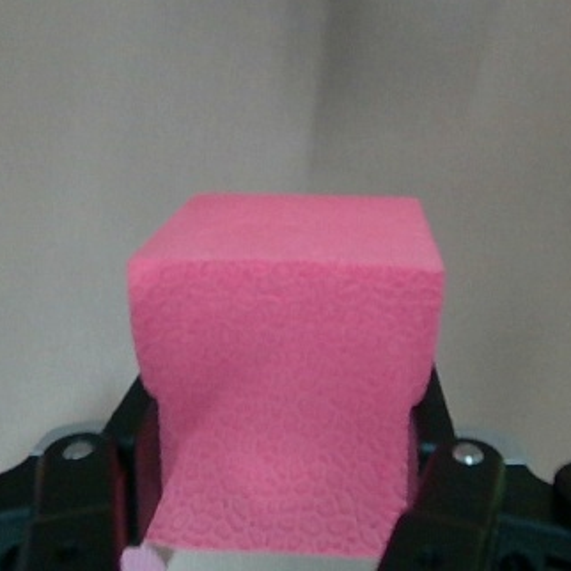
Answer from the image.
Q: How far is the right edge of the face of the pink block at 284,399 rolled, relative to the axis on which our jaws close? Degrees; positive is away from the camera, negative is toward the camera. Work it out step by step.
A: Normal (right, down, forward): (-0.10, 0.37, -0.93)
Line between the fingertips: (1.00, -0.01, -0.08)
Result: -2
